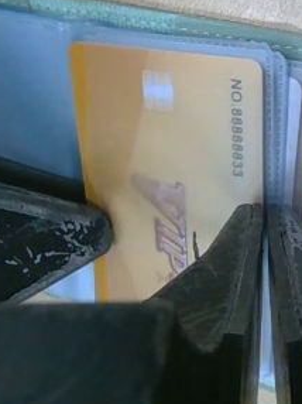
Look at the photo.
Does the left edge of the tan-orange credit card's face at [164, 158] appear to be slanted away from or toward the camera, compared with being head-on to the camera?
away from the camera
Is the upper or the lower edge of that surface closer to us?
the upper edge
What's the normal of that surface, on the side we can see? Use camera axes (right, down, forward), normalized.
(-0.51, 0.42, -0.75)
